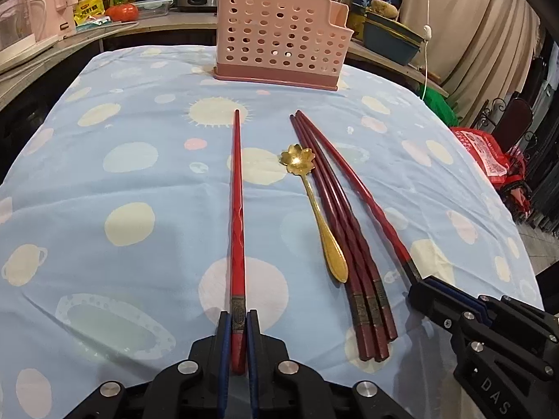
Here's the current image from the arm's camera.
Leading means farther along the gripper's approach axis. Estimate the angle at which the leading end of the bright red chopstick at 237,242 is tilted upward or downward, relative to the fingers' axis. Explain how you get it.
Ends: upper 236,109; lower 237,374
Axis, lower to upper (right, down, forward): (-0.10, -0.75, 0.65)
Fingers: (-0.17, -0.10, 0.98)
Result: 43 degrees up
